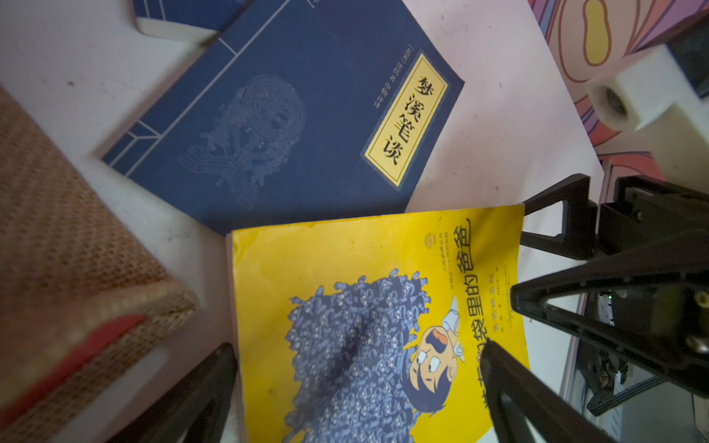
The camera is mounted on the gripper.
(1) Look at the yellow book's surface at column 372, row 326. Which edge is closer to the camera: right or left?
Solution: Left.
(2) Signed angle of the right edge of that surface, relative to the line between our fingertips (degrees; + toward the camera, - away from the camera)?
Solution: -31
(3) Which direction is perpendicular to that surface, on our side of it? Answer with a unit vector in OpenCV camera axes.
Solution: (0.52, -0.04, -0.86)
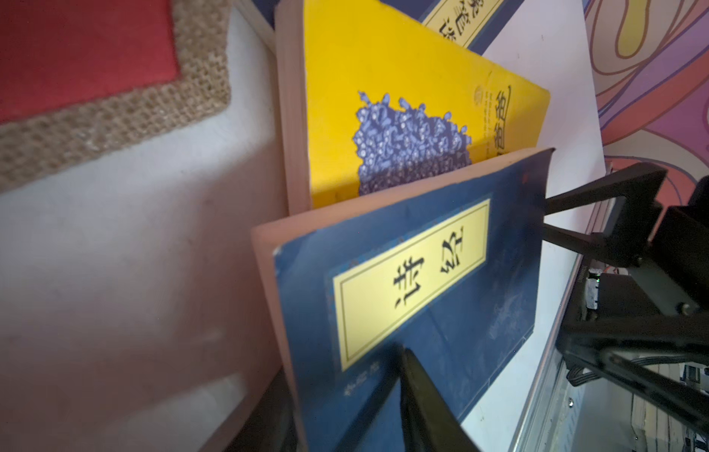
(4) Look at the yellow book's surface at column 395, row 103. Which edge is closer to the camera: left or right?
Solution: Left.
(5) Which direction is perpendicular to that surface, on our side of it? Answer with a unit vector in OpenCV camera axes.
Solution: (0.64, 0.15, -0.75)
